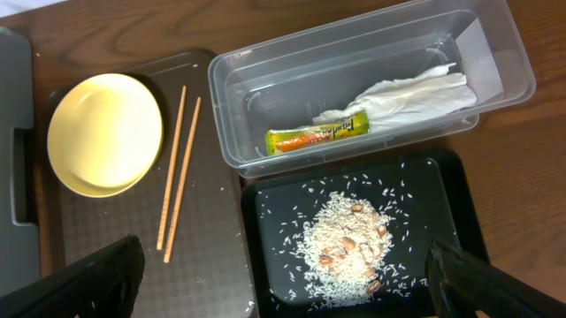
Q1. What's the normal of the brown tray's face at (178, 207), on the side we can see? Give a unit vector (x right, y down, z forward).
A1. x=-0.13, y=-0.13, z=-0.98

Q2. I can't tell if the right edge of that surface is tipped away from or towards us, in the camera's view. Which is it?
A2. towards

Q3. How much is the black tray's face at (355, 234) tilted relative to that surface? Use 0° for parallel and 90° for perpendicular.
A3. 1°

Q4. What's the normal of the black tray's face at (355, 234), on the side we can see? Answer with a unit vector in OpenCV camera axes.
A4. x=-0.13, y=-0.15, z=-0.98

